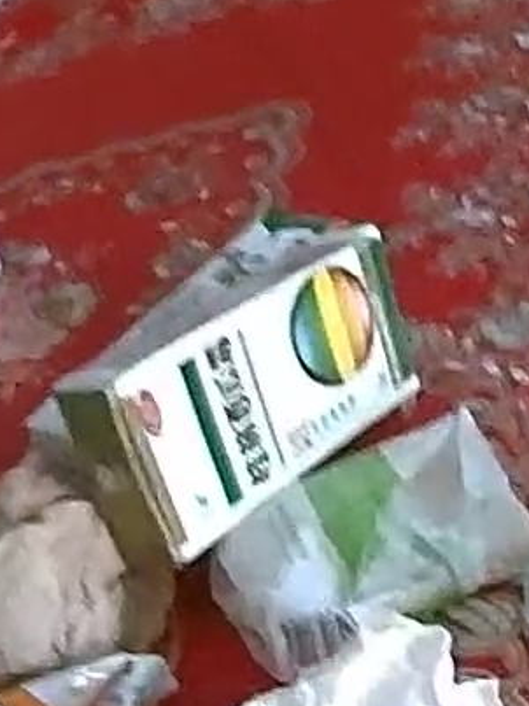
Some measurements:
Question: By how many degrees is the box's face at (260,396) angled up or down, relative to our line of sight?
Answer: 0 degrees.

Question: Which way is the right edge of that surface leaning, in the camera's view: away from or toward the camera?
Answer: Away.

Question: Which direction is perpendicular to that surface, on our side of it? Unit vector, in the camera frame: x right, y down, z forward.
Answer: [0.68, -0.03, -0.73]

